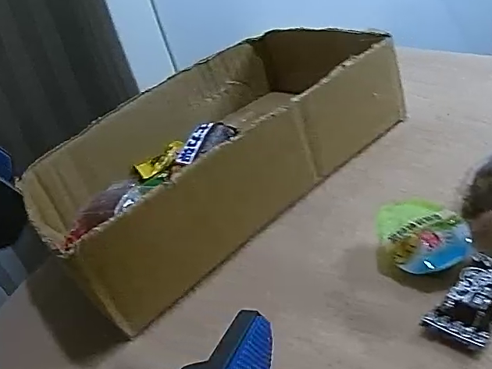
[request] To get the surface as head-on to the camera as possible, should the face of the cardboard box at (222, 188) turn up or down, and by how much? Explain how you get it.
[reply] Normal (right, down, forward): (0.59, 0.28, -0.75)
Result: Turn it 20° up.
